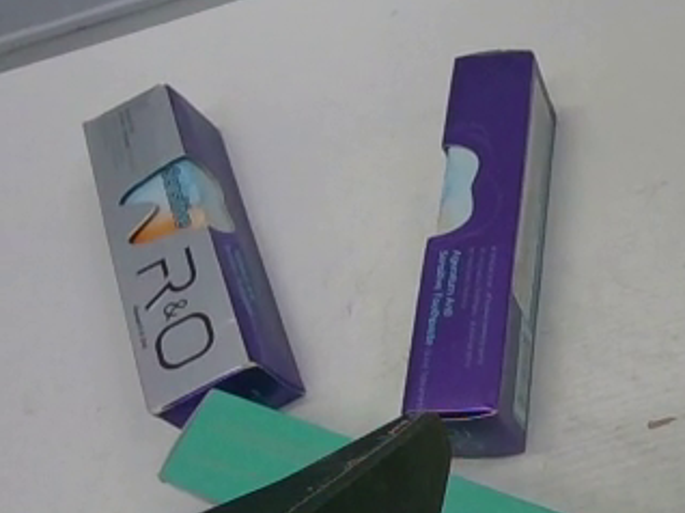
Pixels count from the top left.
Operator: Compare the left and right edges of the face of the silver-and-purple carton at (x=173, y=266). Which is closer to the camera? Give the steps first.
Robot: Normal (right, down, forward): [-0.44, -0.51, -0.74]
Result: The right edge
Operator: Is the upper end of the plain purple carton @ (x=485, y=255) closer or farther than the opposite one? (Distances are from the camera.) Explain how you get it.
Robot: Ends: upper (x=509, y=49); lower (x=464, y=455)
Axis, lower to upper (right, down, forward): [0.17, -0.85, 0.49]
Result: Farther
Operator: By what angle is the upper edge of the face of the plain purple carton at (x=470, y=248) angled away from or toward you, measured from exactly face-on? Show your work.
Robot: Normal (right, down, forward): [-0.41, -0.52, -0.75]
Result: 34 degrees away from me
